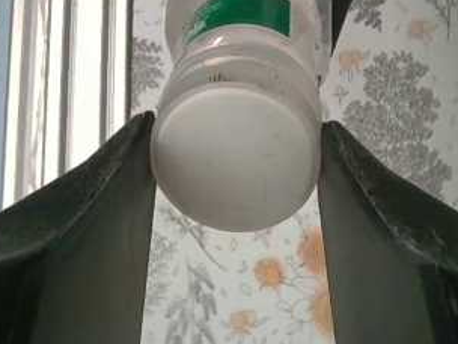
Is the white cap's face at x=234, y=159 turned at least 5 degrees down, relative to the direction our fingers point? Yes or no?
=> No
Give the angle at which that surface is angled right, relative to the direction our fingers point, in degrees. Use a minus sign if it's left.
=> -4
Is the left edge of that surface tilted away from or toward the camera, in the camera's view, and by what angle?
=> 5 degrees away
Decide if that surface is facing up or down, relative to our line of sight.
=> Down
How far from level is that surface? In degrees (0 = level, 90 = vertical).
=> 33 degrees
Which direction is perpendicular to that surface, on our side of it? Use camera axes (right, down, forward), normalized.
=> (-0.09, 0.53, -0.84)
